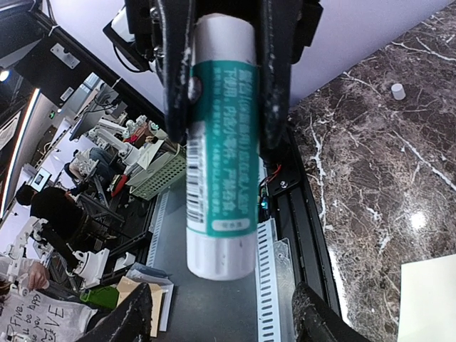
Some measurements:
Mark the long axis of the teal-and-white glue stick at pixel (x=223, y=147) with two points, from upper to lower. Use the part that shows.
(x=226, y=14) and (x=219, y=280)

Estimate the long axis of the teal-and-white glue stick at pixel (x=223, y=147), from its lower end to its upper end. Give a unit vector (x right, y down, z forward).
(0.03, -0.99, -0.14)

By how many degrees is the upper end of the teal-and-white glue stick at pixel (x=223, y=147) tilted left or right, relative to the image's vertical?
right by 1 degree

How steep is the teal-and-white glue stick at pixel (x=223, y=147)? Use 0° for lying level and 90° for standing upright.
38 degrees

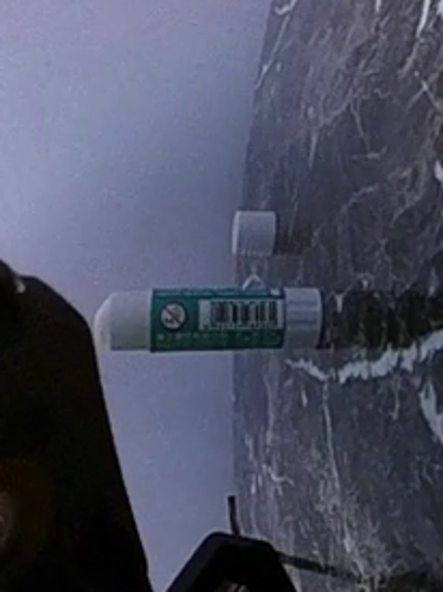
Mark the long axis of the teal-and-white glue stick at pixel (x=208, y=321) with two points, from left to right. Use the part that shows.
(x=93, y=328) and (x=323, y=317)

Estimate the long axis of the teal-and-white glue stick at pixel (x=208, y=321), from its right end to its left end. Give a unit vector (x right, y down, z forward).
(-1.00, 0.01, -0.07)

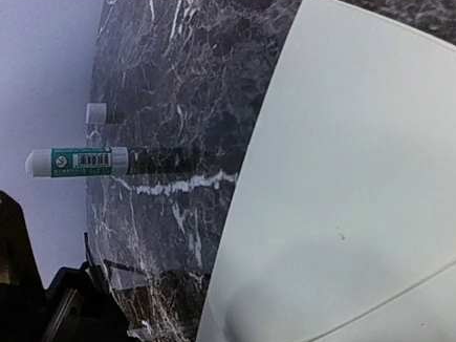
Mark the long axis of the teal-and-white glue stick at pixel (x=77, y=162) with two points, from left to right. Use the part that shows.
(x=25, y=163) and (x=128, y=163)

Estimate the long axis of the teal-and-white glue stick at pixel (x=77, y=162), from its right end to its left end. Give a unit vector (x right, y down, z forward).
(-0.88, -0.02, -0.48)

